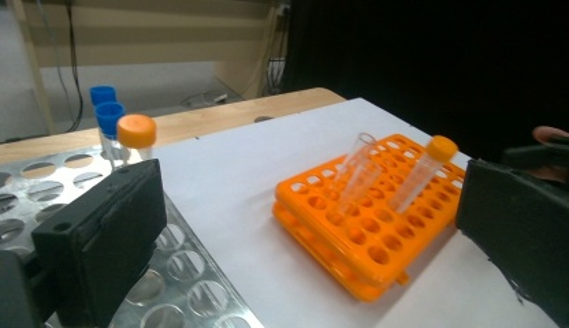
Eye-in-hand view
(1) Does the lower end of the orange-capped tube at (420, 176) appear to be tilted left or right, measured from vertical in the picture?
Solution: left
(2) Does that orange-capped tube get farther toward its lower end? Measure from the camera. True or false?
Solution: true
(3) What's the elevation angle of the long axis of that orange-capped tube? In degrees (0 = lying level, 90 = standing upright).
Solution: 81 deg
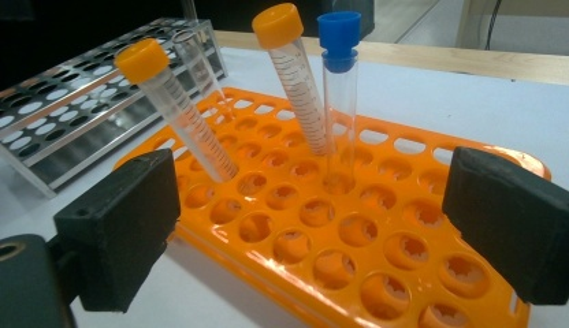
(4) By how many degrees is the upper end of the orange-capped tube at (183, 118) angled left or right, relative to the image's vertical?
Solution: 37 deg left
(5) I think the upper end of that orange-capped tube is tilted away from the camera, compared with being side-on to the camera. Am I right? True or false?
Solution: false
